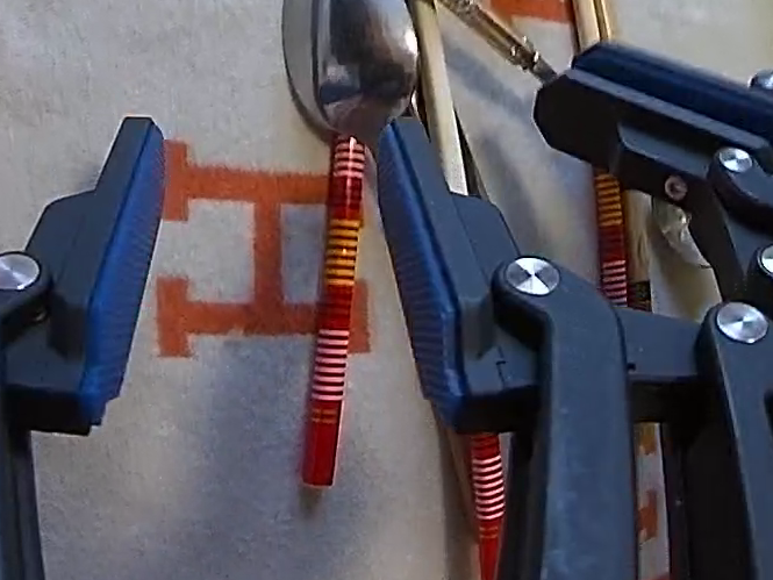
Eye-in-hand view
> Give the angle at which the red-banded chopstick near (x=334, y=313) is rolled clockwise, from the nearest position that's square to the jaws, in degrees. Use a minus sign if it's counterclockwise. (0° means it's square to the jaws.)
8
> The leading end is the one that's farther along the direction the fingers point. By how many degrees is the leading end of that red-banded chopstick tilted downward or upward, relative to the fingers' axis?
48° up
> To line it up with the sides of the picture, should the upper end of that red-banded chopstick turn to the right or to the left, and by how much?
turn it 6° left
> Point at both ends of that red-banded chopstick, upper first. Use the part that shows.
(x=350, y=136) and (x=315, y=486)
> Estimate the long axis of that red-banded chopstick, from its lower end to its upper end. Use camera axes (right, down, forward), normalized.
(0.07, -1.00, 0.02)
